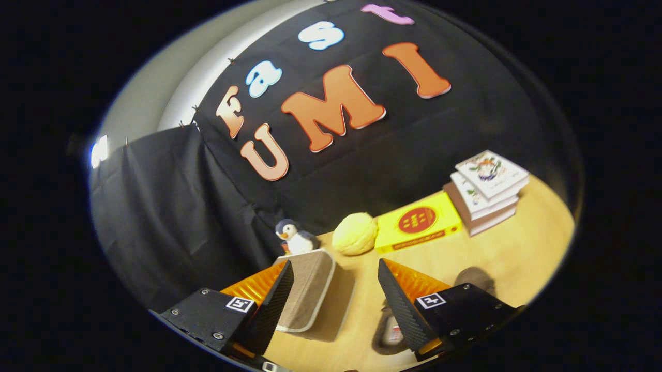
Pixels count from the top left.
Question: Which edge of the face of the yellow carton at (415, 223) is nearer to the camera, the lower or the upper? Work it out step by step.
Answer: Normal (right, down, forward): [-0.55, -0.79, -0.25]
Result: Lower

